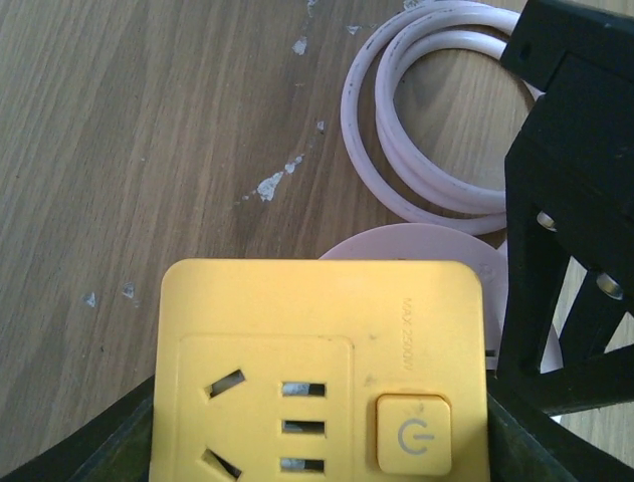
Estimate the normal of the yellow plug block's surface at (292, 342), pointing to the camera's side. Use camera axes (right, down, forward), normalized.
[-0.06, -0.17, -0.98]
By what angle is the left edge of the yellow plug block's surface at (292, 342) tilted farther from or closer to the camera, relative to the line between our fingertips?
3 degrees farther
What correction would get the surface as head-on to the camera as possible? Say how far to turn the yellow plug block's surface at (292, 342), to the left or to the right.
turn it 7 degrees right
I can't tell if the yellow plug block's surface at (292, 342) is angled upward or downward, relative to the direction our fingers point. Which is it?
up
